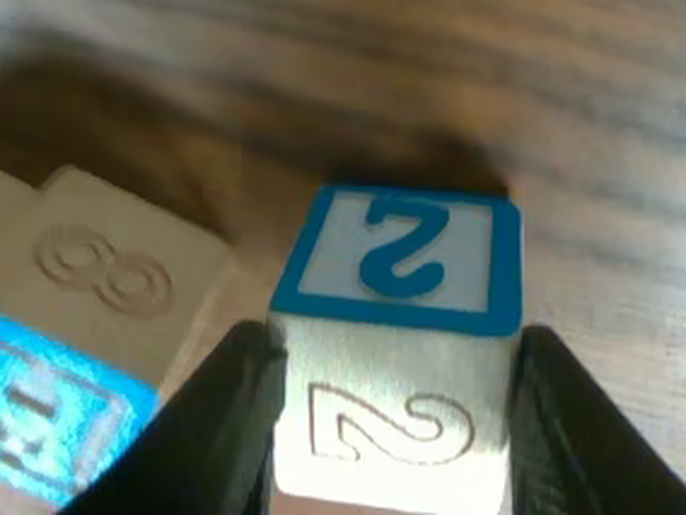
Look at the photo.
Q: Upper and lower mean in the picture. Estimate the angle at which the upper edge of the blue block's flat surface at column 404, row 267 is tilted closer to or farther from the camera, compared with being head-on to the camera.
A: Farther by 51°
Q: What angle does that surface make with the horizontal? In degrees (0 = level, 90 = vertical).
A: 89°
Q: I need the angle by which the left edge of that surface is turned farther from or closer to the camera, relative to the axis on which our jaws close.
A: Closer by 1°
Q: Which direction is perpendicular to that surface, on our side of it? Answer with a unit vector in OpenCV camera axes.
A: [-0.02, -0.78, -0.62]
